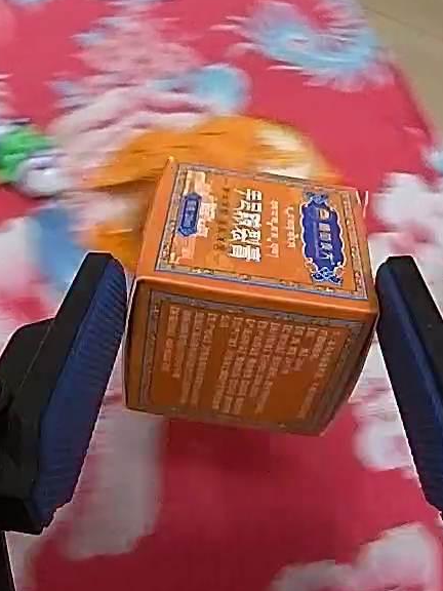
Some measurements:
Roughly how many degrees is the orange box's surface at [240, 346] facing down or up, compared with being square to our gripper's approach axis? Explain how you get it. Normal (right, down, forward): x=-0.08, y=0.72, z=-0.69
Fingers: x=0.04, y=-0.54, z=0.84
Result: 14° down.
